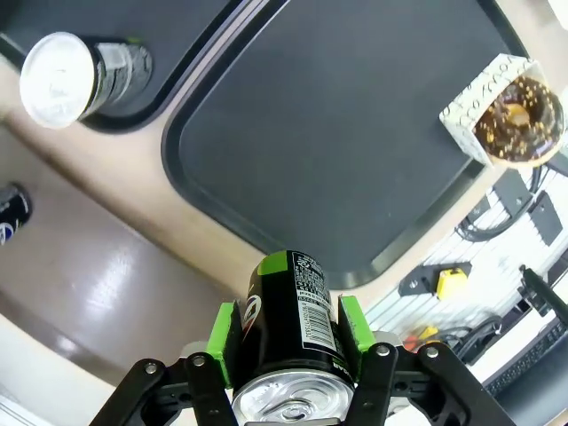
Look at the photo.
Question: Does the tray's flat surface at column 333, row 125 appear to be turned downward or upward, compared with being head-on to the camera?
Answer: Down.

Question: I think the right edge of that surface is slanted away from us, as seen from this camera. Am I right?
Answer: Yes.

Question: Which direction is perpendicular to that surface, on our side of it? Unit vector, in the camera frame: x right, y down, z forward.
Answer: x=0.08, y=0.46, z=-0.89

